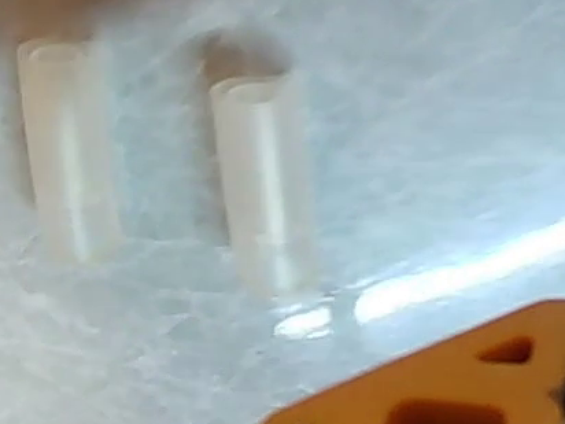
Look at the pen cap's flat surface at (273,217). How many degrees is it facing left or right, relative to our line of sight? 2° left.
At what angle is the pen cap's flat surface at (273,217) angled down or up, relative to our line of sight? 29° down.
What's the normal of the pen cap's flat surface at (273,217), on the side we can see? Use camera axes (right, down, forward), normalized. [-0.02, 0.48, -0.88]
